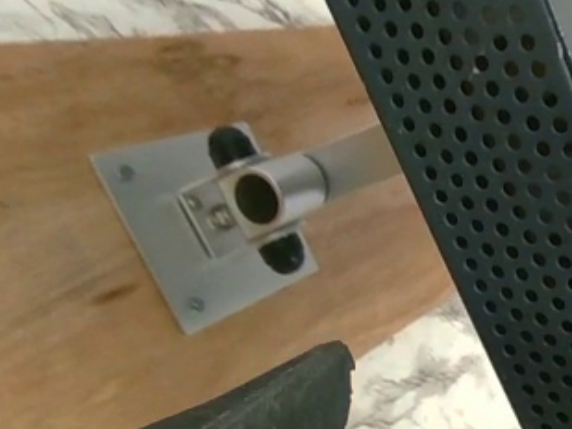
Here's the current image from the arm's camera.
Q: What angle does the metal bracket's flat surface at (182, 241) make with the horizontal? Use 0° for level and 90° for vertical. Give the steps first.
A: Normal (right, down, forward): [0.60, -0.29, -0.74]
Up: [0.64, -0.26, -0.73]
Result: 3°.
